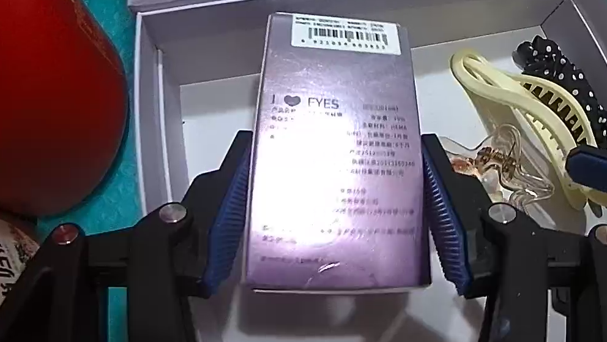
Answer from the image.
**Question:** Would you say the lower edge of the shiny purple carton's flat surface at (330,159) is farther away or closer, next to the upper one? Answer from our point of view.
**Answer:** closer

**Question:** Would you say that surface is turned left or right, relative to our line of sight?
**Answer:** right

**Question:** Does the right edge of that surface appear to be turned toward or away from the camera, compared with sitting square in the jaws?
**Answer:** away

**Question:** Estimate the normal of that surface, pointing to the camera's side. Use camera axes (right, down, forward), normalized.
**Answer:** [0.09, -0.30, -0.95]

